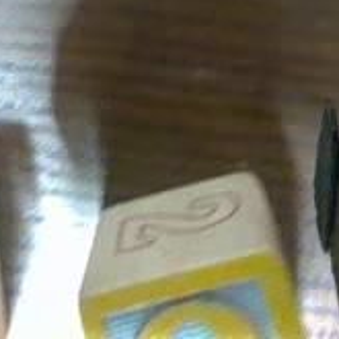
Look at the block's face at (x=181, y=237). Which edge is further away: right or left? The left edge
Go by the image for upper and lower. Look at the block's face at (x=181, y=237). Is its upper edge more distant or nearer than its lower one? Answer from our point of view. More distant
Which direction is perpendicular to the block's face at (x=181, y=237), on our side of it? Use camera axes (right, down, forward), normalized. [-0.23, -0.90, -0.37]
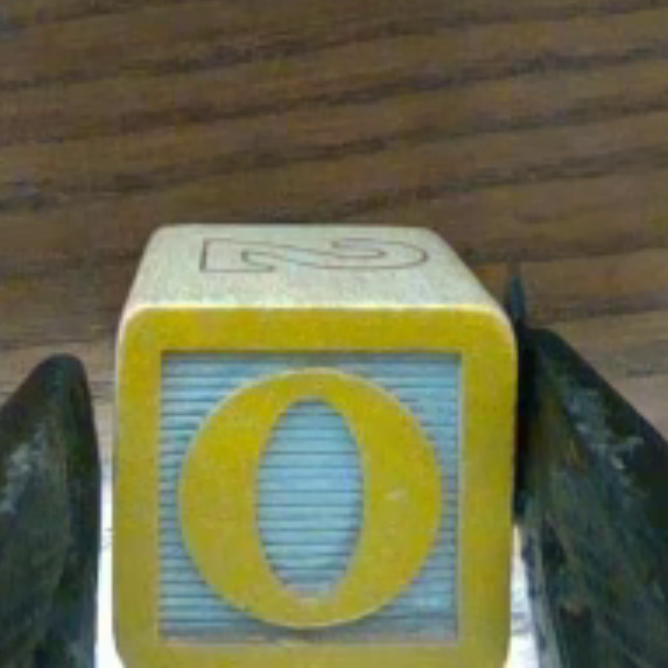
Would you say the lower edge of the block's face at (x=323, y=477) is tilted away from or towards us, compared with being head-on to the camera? Away from us
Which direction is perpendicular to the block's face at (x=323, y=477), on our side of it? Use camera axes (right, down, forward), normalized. [0.07, 0.17, -0.98]
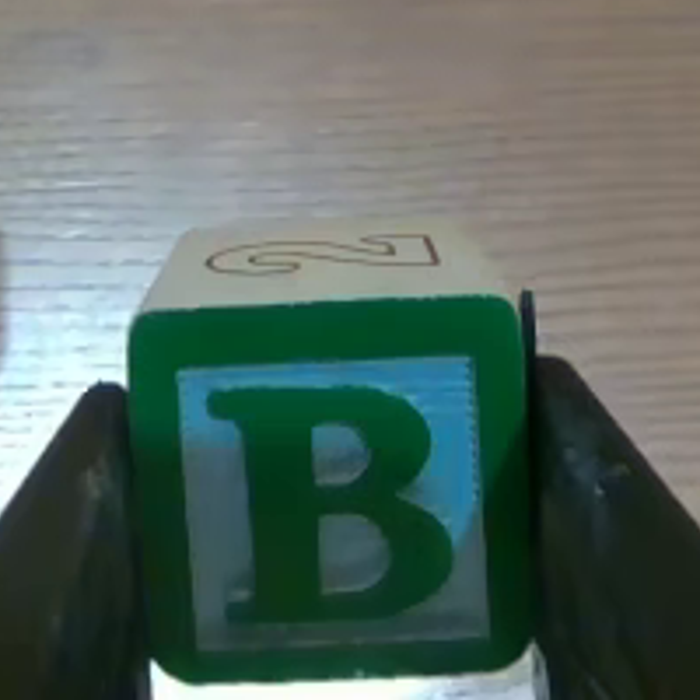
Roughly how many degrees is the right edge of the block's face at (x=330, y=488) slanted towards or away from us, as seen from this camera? Away from us by 1 degree
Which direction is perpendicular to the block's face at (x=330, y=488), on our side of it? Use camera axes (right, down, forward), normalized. [0.03, 0.27, -0.96]
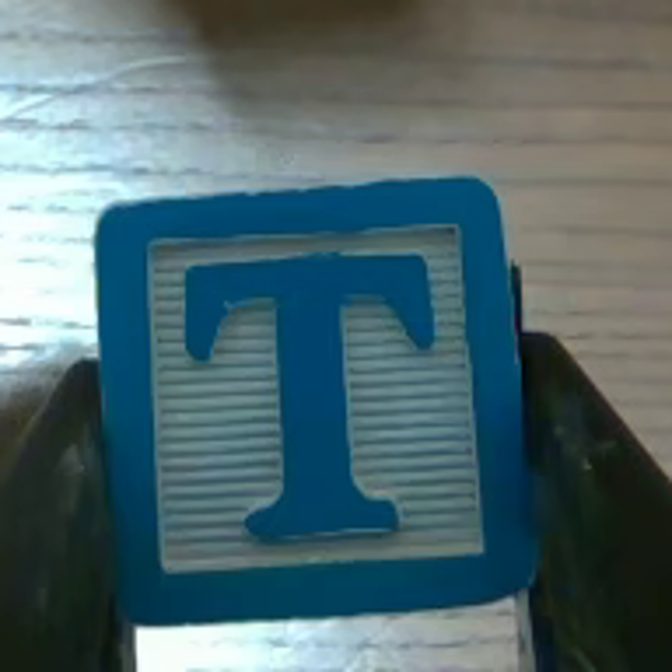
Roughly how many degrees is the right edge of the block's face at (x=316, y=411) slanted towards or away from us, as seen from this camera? Away from us by 1 degree
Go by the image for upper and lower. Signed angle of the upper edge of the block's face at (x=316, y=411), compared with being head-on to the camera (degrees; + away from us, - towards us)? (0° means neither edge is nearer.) -4
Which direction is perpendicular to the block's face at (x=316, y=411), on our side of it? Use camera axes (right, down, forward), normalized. [0.04, 0.01, -1.00]
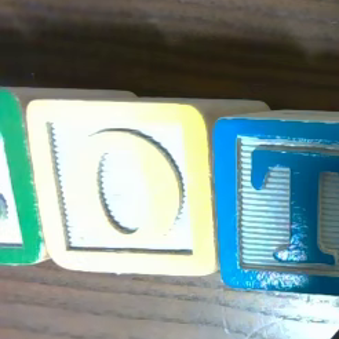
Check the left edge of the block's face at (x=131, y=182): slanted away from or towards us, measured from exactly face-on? Away from us
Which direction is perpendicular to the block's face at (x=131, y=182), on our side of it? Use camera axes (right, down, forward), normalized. [-0.51, 0.15, -0.85]
